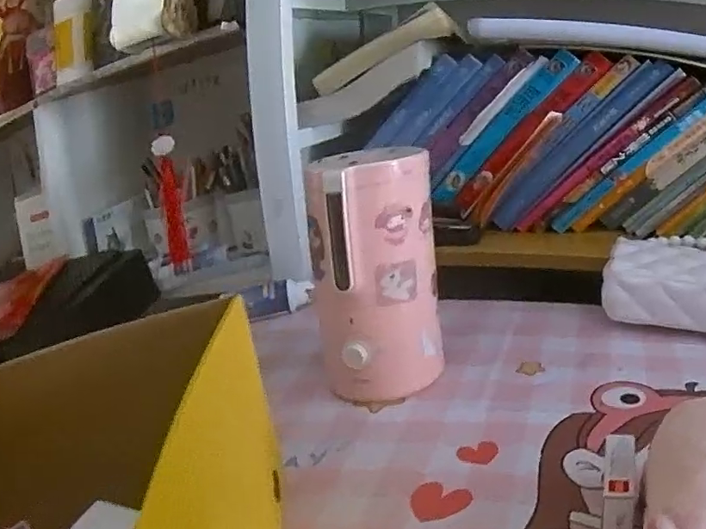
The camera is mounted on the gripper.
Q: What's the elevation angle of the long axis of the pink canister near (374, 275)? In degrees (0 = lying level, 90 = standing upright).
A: 88°.
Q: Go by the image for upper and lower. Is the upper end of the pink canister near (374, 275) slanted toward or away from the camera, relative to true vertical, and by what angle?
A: Away by 1°.
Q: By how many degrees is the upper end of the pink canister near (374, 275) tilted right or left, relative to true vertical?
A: Left by 1°.
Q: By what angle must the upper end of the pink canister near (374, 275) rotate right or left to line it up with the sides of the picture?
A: Turn it right by 8°.
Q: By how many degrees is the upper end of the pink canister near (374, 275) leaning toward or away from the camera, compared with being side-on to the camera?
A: Toward by 18°.
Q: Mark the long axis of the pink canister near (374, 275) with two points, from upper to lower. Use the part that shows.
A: (360, 151) and (393, 400)
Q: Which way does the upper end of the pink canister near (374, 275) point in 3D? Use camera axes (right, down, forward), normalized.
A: (-0.16, -0.95, -0.27)
